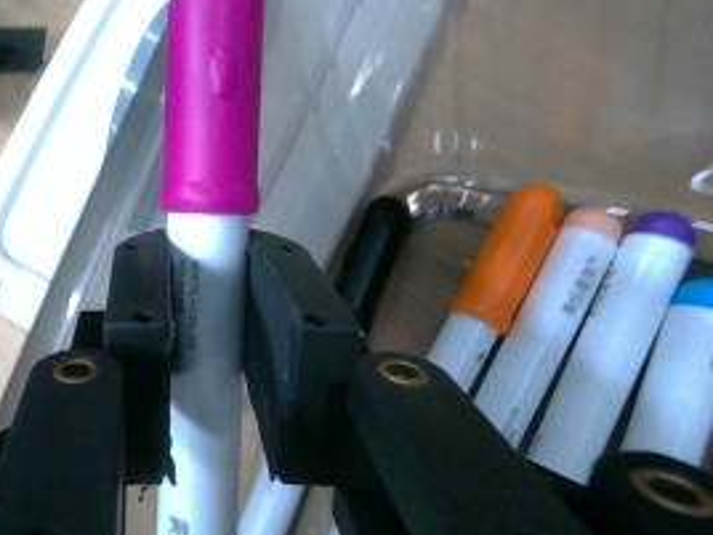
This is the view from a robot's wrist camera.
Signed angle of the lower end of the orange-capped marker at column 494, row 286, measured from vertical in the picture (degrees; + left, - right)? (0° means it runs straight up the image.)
27

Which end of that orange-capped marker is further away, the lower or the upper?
upper

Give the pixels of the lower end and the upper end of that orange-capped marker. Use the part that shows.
column 445, row 380 and column 546, row 186

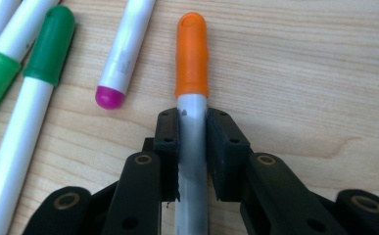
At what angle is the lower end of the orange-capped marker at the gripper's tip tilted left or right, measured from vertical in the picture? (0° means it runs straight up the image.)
2° left

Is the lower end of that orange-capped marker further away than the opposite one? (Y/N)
N

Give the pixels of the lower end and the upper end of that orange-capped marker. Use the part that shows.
column 191, row 96 and column 193, row 12

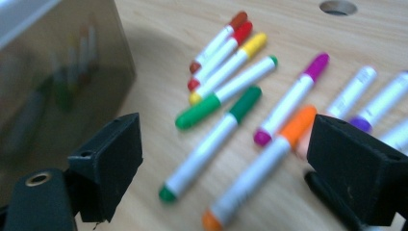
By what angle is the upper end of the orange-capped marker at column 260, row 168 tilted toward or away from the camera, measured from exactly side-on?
25° away

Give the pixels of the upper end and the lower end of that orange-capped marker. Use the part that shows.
column 313, row 107 and column 207, row 230

